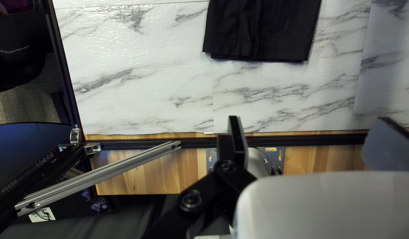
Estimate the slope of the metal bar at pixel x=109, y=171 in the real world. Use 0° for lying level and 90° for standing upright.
42 degrees

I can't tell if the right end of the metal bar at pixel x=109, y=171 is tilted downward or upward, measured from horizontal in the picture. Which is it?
up

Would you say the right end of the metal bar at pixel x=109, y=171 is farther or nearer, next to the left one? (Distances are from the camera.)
farther

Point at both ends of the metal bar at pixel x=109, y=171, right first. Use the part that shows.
x=180, y=142 and x=15, y=209

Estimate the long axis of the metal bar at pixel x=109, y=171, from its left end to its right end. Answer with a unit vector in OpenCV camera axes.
[0.76, -0.27, 0.59]

